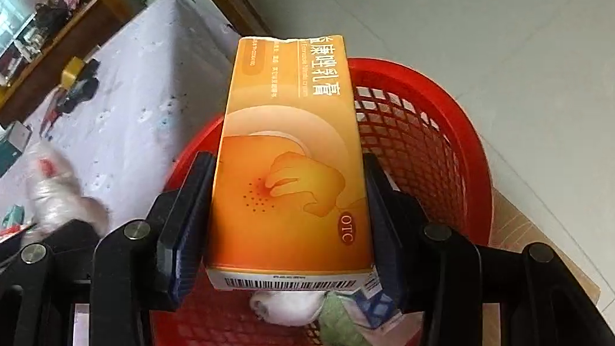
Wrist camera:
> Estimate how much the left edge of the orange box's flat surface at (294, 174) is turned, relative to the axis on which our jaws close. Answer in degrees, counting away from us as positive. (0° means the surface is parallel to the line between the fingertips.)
2
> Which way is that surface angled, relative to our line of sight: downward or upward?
Up
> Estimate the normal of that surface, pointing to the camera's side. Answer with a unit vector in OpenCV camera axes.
x=0.03, y=-0.50, z=-0.86
